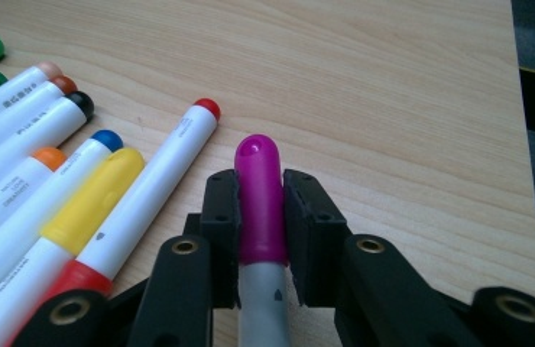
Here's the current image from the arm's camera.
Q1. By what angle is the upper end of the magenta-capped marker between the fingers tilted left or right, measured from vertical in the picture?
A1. 3° left

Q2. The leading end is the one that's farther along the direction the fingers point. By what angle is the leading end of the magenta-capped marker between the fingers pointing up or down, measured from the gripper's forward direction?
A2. 38° up

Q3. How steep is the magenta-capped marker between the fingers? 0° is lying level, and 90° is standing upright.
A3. 1°

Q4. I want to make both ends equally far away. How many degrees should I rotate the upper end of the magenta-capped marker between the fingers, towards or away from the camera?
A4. turn it 31° towards the camera

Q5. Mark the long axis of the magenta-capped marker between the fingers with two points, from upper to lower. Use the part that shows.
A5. (257, 134) and (263, 265)

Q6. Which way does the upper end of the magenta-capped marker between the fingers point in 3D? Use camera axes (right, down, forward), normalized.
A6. [-0.05, -0.83, 0.56]

